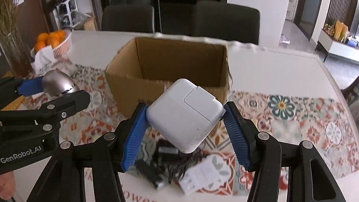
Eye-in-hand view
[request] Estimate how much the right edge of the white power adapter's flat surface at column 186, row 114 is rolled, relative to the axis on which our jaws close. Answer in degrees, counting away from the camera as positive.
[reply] 3
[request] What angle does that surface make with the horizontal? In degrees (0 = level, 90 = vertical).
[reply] 22 degrees
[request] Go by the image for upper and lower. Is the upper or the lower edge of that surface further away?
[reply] Upper
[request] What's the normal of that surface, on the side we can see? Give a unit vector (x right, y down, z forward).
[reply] (0.01, -0.31, -0.95)
